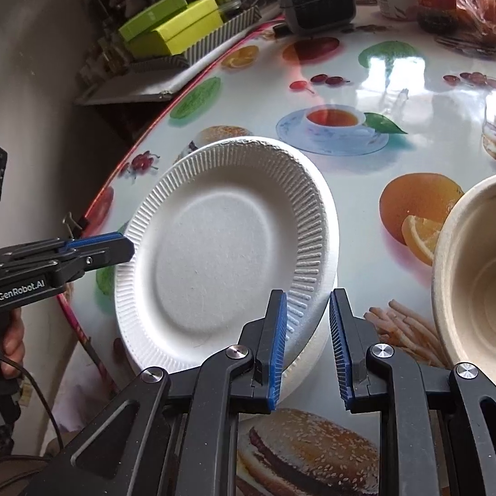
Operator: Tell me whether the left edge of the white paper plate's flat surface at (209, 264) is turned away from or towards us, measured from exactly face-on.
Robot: away
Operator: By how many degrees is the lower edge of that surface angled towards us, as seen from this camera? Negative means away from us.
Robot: 20
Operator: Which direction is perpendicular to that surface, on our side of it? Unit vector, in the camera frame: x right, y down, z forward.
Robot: (-0.48, -0.33, -0.82)
